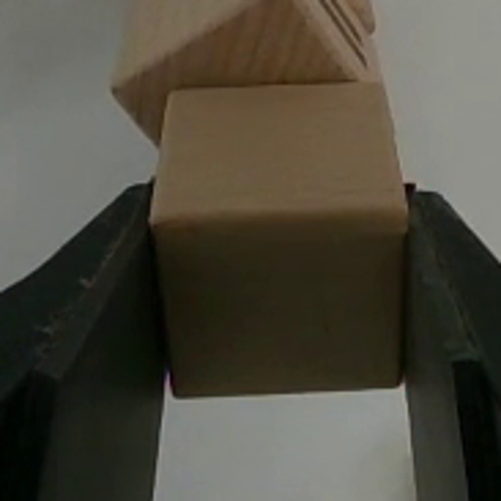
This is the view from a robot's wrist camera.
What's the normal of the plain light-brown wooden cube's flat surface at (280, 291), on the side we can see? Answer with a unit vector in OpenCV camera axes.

[-0.04, 0.63, -0.77]

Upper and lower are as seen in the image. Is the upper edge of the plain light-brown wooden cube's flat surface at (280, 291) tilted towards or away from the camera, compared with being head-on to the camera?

Towards the camera

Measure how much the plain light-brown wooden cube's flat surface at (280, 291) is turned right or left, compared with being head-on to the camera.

1° left

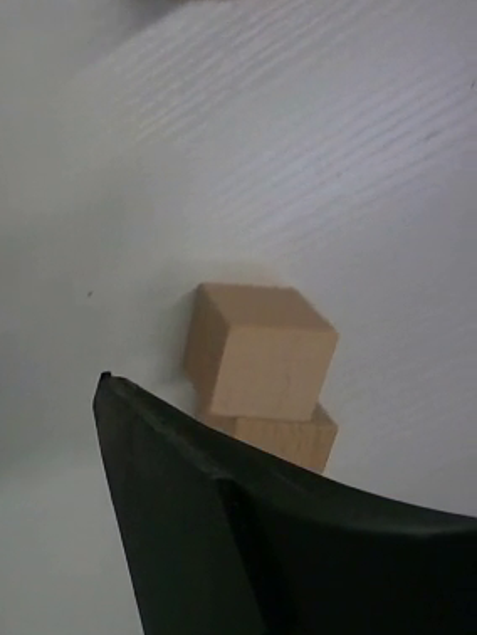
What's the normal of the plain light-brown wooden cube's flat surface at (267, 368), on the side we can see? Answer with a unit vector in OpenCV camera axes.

[0.27, 0.42, -0.87]

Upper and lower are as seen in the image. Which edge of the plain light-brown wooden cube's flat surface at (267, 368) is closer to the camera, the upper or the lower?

The upper edge

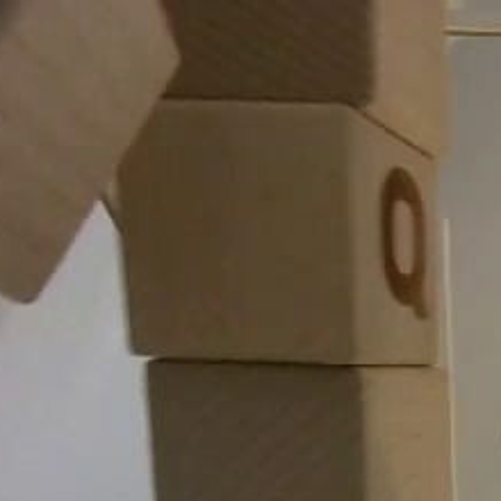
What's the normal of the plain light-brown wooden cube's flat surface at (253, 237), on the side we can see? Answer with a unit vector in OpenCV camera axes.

[-0.41, -0.01, -0.91]

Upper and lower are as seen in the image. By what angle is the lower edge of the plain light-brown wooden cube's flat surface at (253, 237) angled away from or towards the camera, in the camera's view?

1° towards the camera

